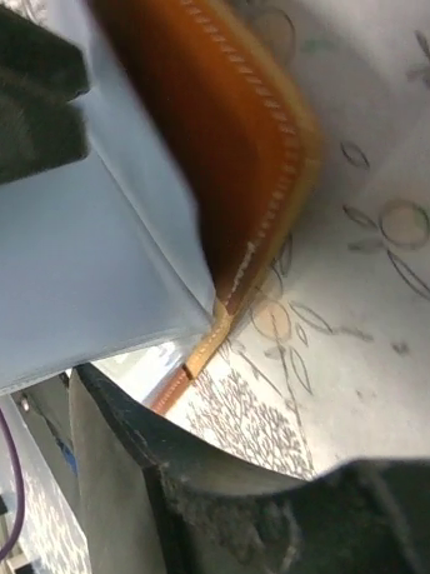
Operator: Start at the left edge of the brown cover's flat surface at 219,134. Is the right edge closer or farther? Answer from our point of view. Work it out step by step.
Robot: Normal (right, down, forward): [-0.79, 0.31, -0.53]
Result: closer
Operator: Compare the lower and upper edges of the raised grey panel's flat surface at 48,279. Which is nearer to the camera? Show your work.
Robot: Normal (right, down, forward): [0.25, -0.14, -0.96]
Result: lower
